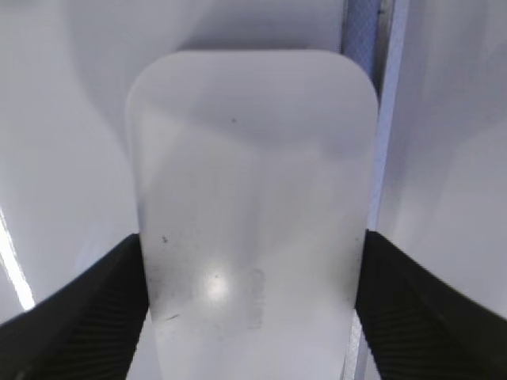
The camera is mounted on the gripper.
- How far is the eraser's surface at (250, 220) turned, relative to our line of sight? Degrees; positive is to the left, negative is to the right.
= -1
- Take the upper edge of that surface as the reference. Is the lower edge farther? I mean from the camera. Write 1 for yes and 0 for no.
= 1
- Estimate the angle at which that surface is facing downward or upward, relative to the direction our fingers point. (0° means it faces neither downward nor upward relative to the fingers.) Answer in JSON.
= {"direction": "up", "degrees": 6}
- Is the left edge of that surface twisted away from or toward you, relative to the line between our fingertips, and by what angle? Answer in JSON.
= {"direction": "none", "degrees": 0}
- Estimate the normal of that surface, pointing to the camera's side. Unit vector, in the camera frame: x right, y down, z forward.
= (0.02, 0.35, -0.94)
